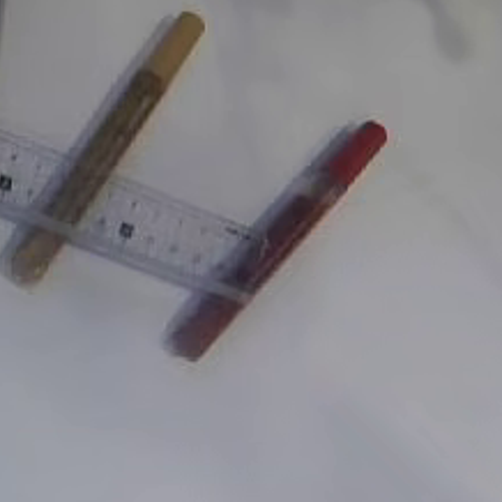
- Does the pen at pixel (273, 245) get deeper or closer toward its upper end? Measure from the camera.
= deeper
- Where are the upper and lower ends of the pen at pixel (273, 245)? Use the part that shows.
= (377, 122) and (179, 358)
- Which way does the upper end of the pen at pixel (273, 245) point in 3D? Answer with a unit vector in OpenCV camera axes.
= (0.52, -0.65, 0.55)
